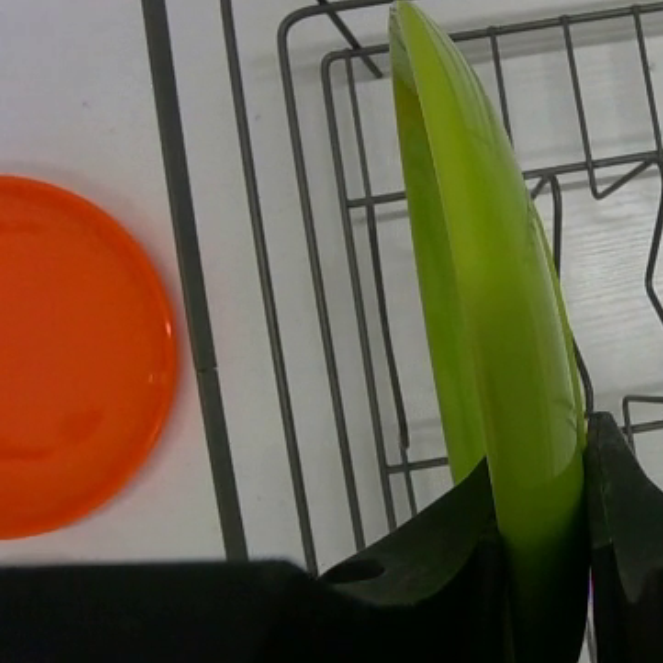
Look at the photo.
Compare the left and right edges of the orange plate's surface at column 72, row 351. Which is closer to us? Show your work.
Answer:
Normal (right, down, forward): (-0.35, 0.00, -0.94)
Result: Right.
